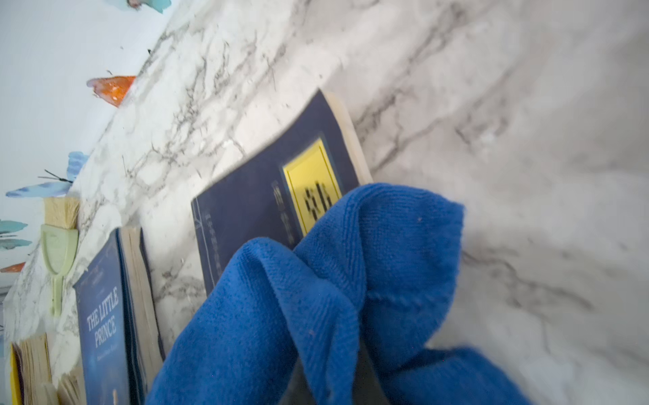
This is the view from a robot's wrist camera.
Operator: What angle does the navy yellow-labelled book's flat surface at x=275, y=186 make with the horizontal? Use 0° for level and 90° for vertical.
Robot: 3 degrees
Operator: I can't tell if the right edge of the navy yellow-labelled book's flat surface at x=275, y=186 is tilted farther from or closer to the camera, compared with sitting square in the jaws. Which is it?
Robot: closer to the camera
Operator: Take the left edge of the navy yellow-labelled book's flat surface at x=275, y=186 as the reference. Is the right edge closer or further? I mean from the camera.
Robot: closer
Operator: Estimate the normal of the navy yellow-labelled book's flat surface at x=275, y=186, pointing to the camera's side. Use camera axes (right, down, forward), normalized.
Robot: x=-0.53, y=-0.06, z=-0.85
